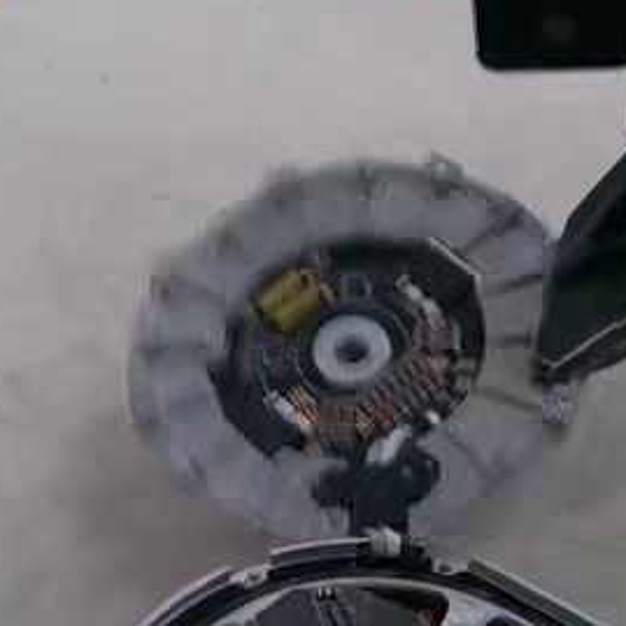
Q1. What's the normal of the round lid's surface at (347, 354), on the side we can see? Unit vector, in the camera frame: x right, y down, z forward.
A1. (-0.08, -0.36, -0.93)

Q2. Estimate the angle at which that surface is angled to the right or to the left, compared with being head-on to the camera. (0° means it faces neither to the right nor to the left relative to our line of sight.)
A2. 3 degrees to the left

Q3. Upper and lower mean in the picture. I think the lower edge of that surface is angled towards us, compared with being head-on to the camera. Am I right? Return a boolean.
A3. true

